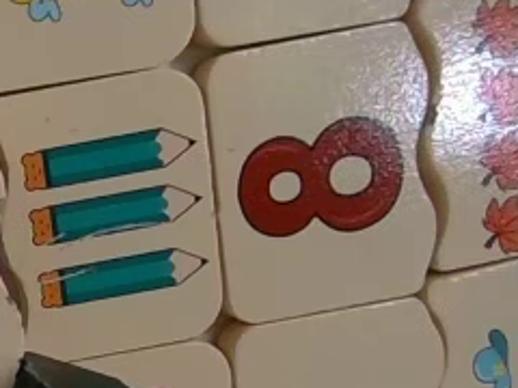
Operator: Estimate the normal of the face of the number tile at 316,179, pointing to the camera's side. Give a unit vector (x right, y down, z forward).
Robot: (0.46, 0.07, -0.88)
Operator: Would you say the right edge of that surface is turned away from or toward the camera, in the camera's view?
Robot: Away.
